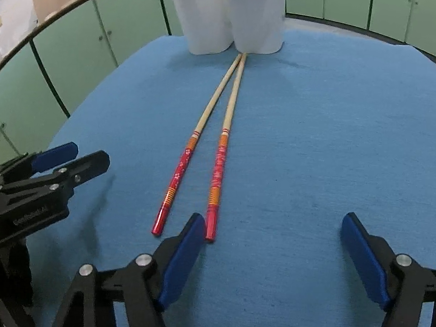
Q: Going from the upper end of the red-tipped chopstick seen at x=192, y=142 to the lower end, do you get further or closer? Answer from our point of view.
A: closer
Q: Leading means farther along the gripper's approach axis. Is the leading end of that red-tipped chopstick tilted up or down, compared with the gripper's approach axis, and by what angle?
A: 38° up
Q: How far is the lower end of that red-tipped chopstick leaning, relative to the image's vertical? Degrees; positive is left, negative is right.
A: 25
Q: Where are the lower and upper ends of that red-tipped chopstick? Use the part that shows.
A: x=155, y=235 and x=240, y=54
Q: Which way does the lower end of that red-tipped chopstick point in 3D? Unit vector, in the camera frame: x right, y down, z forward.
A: (-0.27, 0.79, -0.55)
